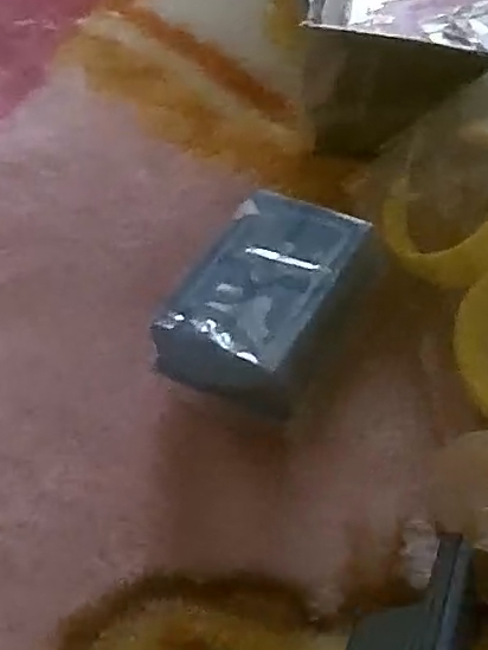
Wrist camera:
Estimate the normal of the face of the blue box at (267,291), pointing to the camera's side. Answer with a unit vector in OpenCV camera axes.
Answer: [-0.10, -0.59, -0.80]
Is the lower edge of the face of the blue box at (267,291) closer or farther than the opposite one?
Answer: Closer
